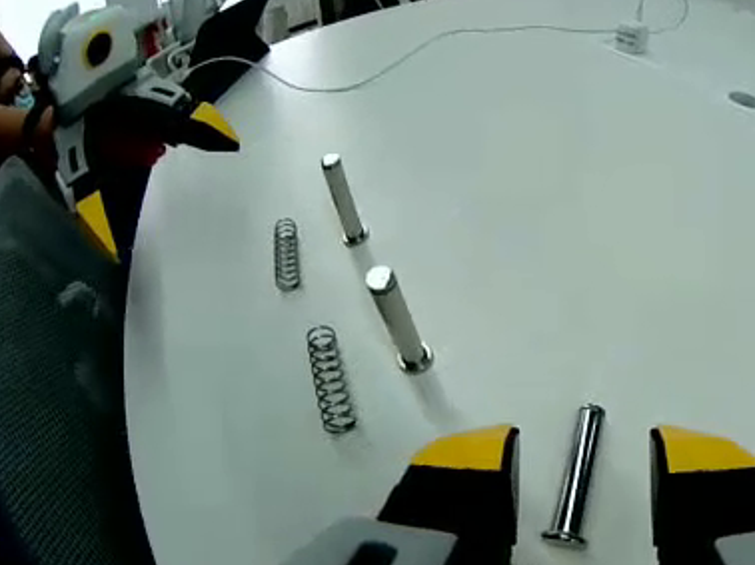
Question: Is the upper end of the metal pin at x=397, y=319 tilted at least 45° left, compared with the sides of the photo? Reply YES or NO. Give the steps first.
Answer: Ends: upper x=376, y=266; lower x=421, y=371
Result: NO

